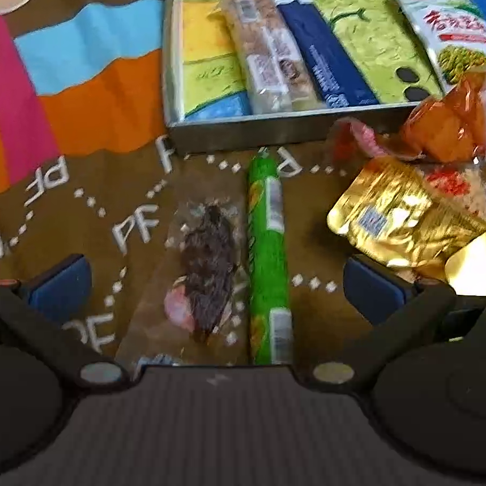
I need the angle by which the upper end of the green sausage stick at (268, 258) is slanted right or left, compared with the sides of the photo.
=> 3 degrees left.
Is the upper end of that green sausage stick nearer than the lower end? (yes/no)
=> No.
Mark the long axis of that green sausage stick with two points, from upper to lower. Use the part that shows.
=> (262, 150) and (273, 365)
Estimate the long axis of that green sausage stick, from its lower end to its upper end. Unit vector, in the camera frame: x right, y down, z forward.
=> x=-0.01, y=-0.83, z=0.56
